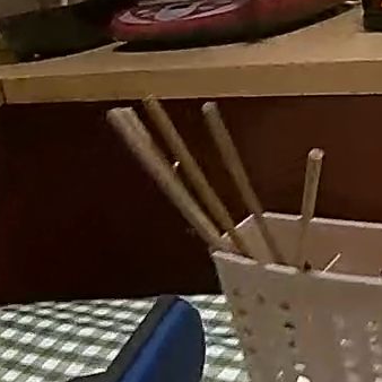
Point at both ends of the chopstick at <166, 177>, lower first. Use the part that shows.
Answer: <219, 247> and <115, 106>
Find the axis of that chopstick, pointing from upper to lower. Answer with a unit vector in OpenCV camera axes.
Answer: [0.57, 0.75, 0.32]
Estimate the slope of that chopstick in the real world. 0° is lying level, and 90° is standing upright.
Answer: 66 deg.
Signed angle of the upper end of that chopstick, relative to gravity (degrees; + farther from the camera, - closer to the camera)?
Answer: 0
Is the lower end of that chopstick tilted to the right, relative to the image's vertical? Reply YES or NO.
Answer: YES
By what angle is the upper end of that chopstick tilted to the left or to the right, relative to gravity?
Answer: To the left by 24 deg.
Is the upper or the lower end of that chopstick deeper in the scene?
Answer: The lower end.
